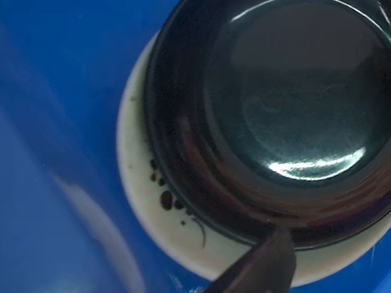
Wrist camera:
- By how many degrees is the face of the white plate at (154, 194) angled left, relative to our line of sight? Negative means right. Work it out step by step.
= Normal (right, down, forward): [0.09, -0.14, -0.99]
Result: -2
